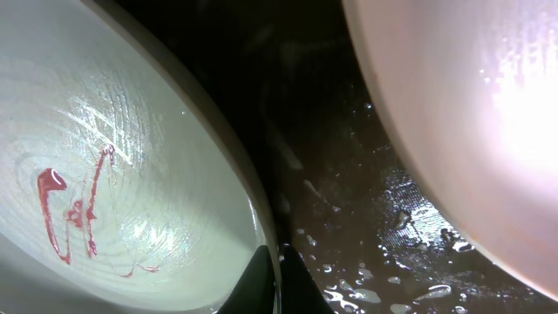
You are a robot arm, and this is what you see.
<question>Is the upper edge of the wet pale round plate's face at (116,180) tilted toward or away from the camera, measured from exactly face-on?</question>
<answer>toward</answer>
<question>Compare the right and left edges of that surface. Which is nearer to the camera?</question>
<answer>right</answer>
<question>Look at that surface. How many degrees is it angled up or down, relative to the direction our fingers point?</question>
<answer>5 degrees down</answer>
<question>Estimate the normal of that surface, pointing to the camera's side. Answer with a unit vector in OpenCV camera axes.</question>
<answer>(-0.23, 0.48, -0.85)</answer>
